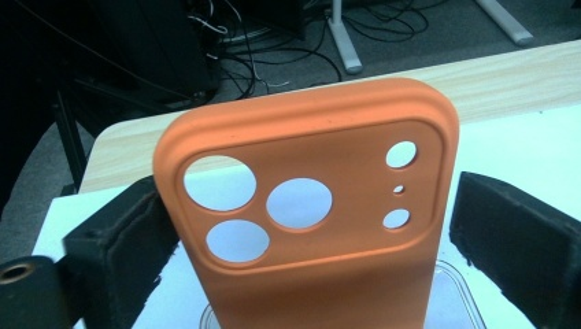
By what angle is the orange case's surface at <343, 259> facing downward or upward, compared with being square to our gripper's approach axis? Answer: Downward by 13 deg
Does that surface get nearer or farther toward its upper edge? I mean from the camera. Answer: Nearer
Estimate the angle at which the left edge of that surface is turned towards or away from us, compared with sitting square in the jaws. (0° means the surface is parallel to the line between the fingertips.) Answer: Towards us by 4 deg
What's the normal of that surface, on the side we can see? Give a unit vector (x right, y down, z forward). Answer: (0.07, 0.50, -0.86)
